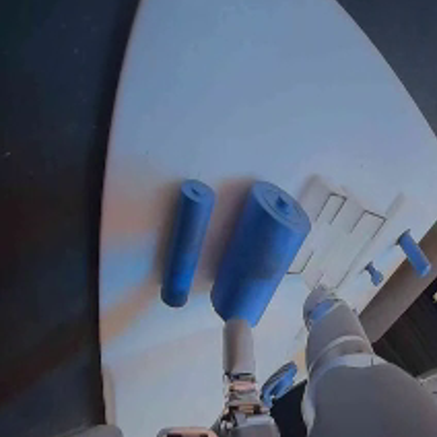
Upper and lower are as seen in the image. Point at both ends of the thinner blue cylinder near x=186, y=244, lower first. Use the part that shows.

x=173, y=307 and x=201, y=182

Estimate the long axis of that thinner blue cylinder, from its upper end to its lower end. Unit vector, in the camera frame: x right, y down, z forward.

(-0.29, 0.81, 0.51)

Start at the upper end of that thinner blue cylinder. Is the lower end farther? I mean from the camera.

Yes.

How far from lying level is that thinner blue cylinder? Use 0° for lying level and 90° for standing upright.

0 degrees.

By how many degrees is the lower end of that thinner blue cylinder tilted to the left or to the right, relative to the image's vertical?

12 degrees left.

